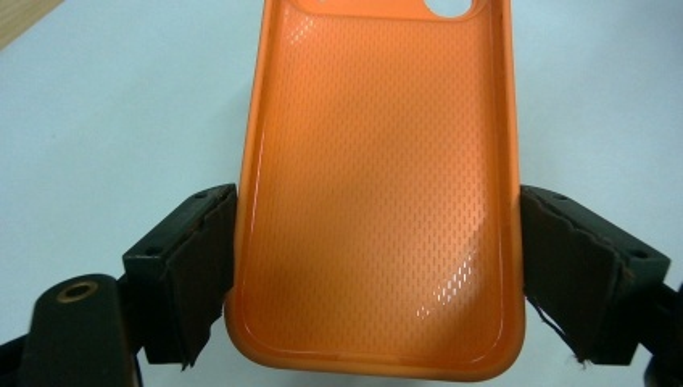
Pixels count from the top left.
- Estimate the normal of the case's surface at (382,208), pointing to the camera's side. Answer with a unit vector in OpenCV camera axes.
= x=-0.04, y=-0.21, z=-0.98
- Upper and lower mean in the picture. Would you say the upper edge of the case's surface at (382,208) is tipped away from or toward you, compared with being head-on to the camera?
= away
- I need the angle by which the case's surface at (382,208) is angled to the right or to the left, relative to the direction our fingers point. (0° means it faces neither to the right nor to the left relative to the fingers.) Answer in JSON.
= {"direction": "left", "degrees": 3}
